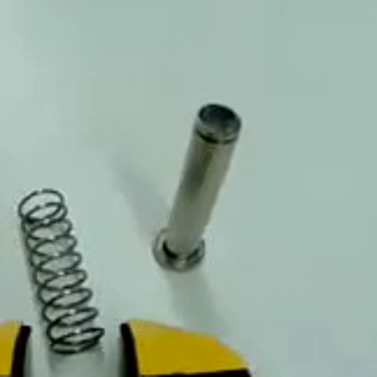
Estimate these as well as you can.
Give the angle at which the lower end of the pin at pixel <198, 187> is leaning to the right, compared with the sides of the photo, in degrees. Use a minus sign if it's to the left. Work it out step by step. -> Ends: lower <171, 268>; upper <223, 105>
Result: -18
